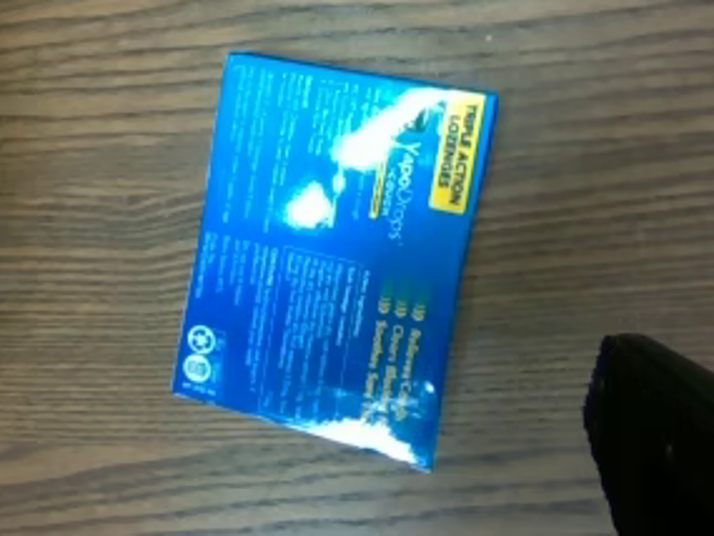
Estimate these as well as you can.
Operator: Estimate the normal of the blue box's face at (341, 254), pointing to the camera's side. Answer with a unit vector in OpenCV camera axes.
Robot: (-0.16, 0.22, -0.96)
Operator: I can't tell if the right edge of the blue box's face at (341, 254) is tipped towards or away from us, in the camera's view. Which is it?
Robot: towards
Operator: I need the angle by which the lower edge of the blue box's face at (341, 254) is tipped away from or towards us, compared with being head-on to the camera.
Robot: away by 12°
